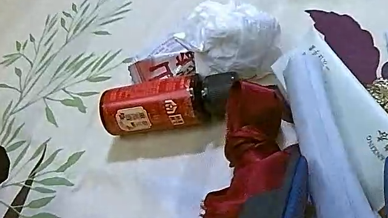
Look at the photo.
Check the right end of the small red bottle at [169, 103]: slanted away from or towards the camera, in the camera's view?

Towards

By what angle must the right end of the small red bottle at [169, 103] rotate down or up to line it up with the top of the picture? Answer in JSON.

{"turn": "down", "degrees": 11}

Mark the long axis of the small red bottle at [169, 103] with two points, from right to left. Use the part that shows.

[240, 90] and [100, 116]

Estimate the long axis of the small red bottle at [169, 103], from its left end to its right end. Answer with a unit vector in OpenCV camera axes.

(0.95, -0.17, -0.26)

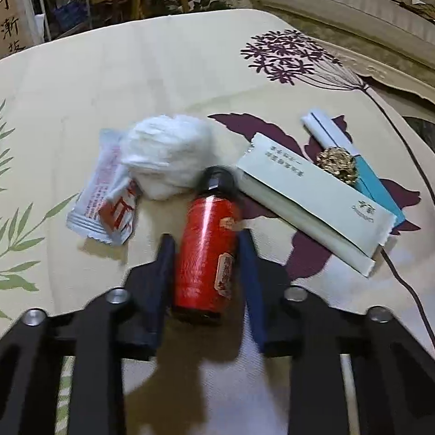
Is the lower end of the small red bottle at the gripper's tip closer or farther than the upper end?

Closer

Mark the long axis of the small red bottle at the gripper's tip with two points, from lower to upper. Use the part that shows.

[196, 323] and [222, 166]

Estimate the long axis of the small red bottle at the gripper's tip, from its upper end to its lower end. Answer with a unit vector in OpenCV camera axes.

(-0.14, 0.88, -0.46)

